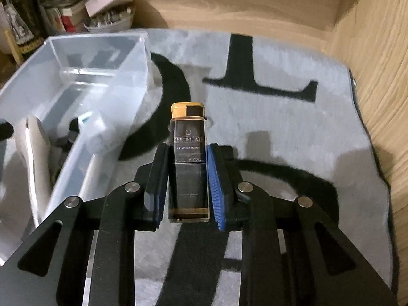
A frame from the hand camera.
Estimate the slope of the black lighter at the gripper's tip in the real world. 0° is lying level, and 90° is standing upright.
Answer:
11 degrees
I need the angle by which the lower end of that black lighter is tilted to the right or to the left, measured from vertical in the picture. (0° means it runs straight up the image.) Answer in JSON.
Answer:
{"direction": "right", "degrees": 2}
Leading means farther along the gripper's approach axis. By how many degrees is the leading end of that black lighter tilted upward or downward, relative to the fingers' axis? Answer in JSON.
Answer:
{"direction": "up", "degrees": 43}
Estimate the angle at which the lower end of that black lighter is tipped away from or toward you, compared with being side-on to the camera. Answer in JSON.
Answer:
{"direction": "toward", "degrees": 16}
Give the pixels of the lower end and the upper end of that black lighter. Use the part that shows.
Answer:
(190, 222) and (186, 102)
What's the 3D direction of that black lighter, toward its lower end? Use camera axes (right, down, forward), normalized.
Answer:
(0.07, 0.95, -0.29)
